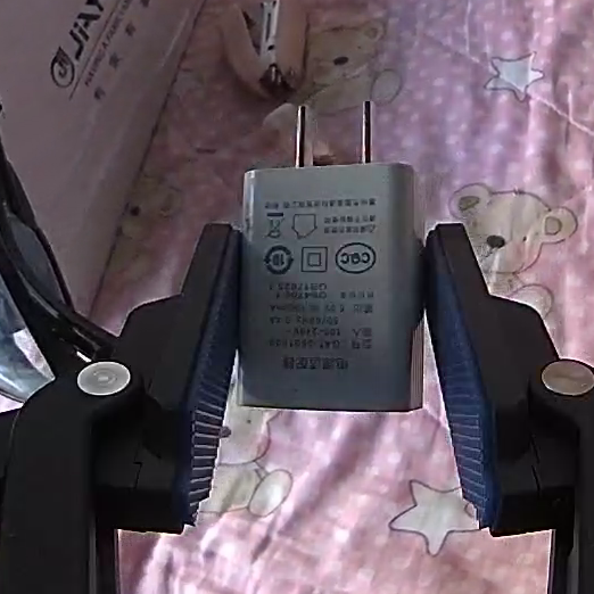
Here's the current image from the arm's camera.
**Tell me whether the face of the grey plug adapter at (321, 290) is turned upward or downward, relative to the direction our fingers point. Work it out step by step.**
Normal (right, down, forward): (-0.29, -0.07, -0.95)
Fingers: (0.04, -0.56, 0.83)
Result: Up.

